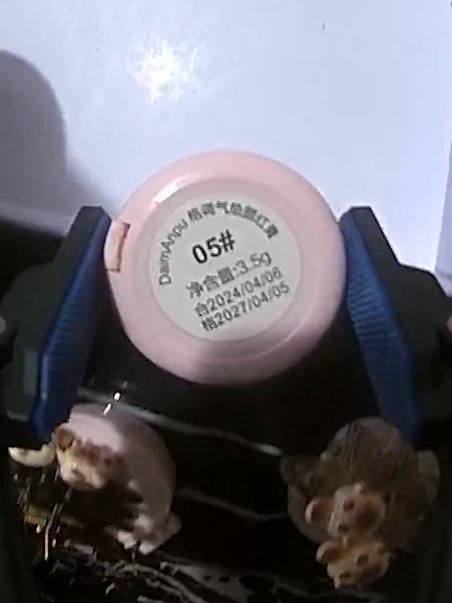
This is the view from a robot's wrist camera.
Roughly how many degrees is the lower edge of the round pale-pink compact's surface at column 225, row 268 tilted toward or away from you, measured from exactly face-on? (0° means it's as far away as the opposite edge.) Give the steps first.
Normal (right, down, forward): (0.01, 0.13, -0.99)
Result: Away from me by 4°

